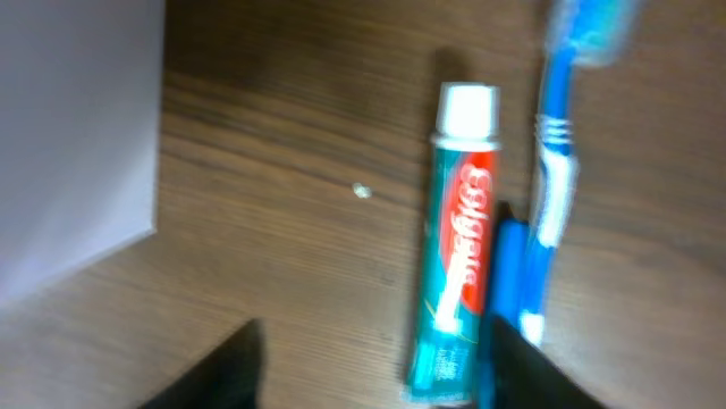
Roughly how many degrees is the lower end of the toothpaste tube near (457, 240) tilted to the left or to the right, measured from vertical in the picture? 7° to the left
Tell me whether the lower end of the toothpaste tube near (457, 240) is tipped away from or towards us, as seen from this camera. Away from us
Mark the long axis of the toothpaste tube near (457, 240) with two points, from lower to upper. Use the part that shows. (436, 406) and (475, 83)
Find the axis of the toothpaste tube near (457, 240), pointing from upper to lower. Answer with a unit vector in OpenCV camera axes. [-0.04, 0.96, 0.29]
